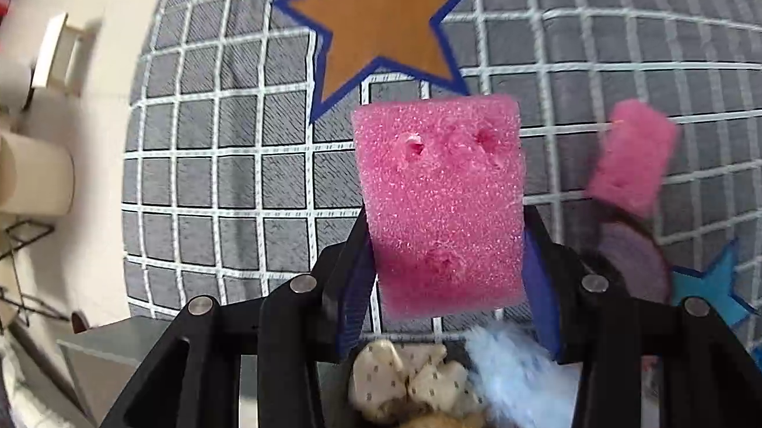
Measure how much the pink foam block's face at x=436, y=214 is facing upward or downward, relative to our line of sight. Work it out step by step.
Normal (right, down, forward): (-0.08, 0.35, -0.93)
Result: Down by 20°.
